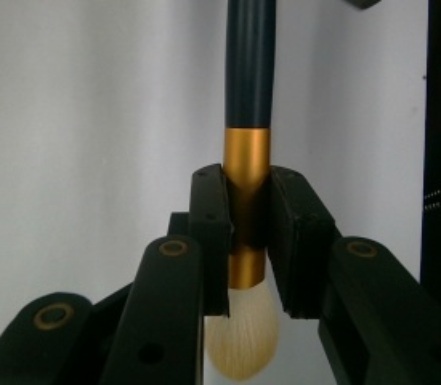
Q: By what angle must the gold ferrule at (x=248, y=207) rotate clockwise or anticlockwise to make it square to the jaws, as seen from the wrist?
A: turn it clockwise by 3°
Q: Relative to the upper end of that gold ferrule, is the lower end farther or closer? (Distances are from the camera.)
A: farther
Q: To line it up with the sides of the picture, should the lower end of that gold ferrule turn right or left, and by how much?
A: turn it left by 1°
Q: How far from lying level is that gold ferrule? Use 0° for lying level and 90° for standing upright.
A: 13°
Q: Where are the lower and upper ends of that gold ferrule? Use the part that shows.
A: (x=249, y=288) and (x=246, y=128)
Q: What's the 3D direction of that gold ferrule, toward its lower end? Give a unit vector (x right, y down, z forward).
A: (0.04, 0.97, 0.26)
